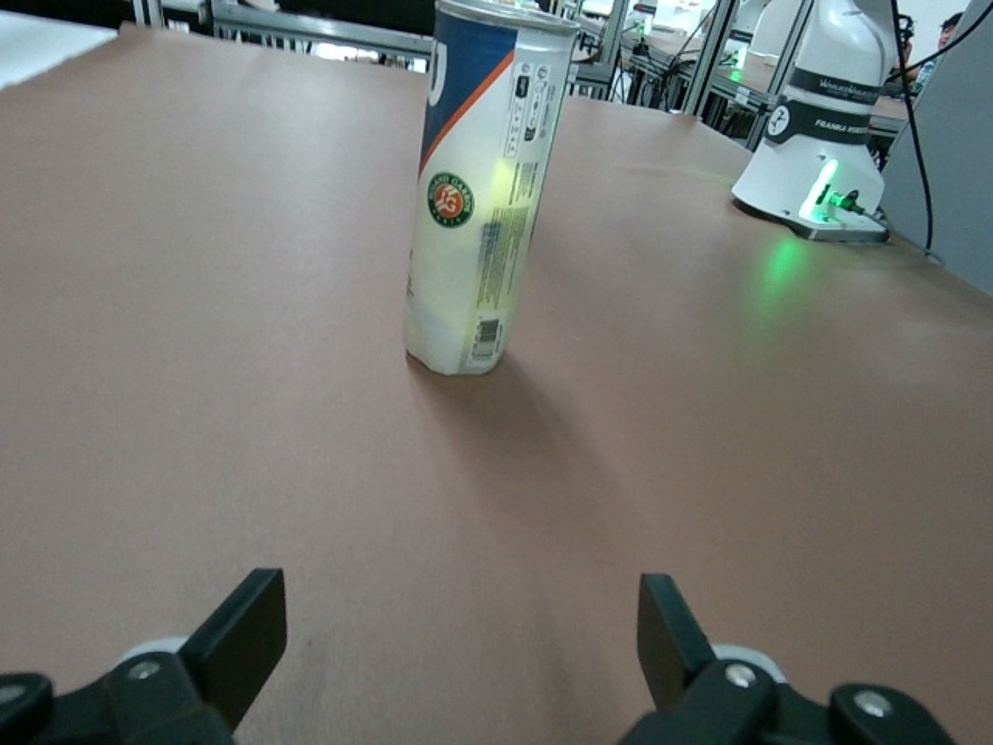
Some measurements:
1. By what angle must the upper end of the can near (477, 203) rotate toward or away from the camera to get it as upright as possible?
0°
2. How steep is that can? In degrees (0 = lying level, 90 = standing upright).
89°
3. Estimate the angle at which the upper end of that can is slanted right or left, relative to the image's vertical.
right by 8°
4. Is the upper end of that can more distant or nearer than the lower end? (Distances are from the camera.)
nearer
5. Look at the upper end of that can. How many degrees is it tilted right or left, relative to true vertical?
left by 1°
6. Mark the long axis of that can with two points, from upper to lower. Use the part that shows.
(507, 3) and (452, 375)
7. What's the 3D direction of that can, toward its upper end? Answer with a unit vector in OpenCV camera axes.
(0.16, -0.81, -0.56)
